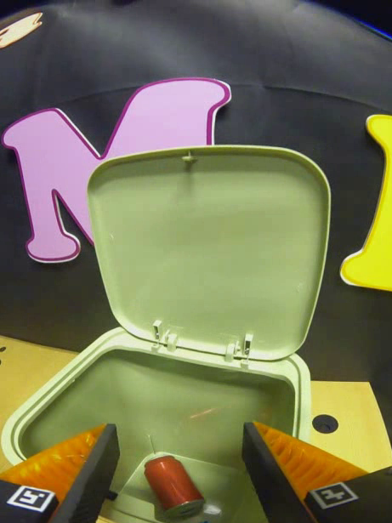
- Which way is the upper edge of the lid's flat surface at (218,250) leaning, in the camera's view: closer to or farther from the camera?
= closer
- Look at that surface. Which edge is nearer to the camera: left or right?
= right
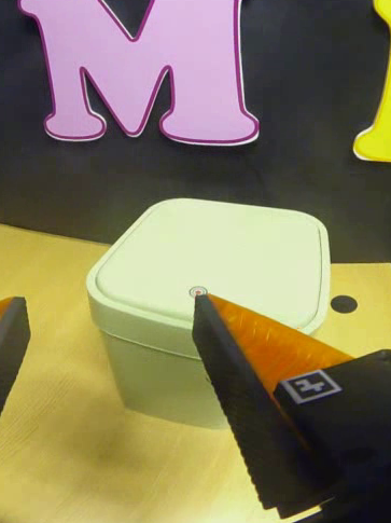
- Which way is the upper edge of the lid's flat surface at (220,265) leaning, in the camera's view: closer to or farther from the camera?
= farther
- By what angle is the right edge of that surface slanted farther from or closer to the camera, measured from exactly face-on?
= 5° farther
